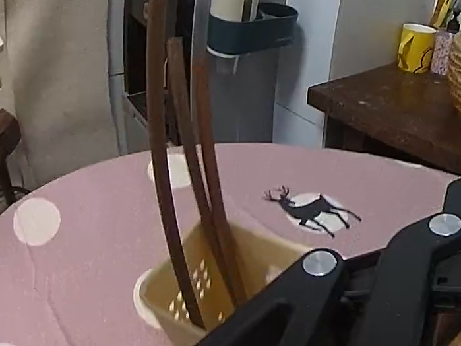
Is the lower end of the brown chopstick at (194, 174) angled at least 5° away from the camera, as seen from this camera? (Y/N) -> Y
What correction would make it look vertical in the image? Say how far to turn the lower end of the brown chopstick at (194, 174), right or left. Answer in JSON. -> {"turn": "left", "degrees": 13}
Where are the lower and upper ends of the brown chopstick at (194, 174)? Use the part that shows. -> (238, 306) and (175, 37)
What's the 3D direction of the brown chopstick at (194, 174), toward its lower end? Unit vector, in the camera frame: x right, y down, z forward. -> [0.18, 0.94, 0.29]
